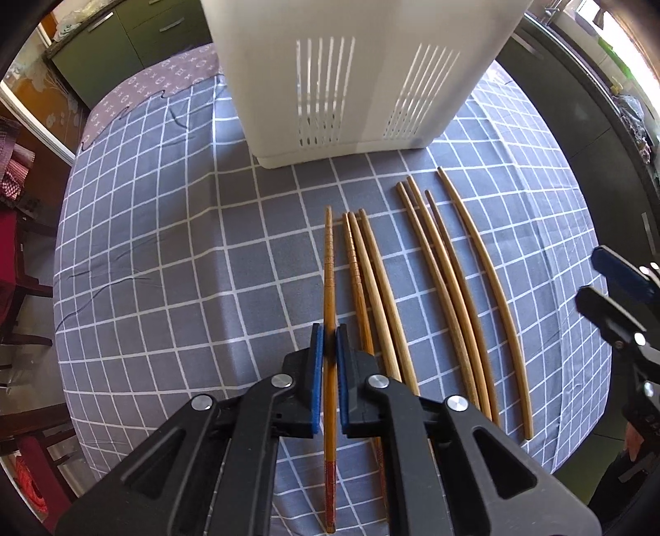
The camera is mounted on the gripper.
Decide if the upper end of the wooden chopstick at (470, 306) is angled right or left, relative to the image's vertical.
Left.
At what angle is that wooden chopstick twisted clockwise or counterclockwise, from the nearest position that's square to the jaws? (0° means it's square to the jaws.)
Counterclockwise by 21 deg.
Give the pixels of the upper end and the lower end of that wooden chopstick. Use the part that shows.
(424, 191) and (496, 426)
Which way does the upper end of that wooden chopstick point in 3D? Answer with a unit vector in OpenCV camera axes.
x=-0.32, y=-0.93, z=0.17
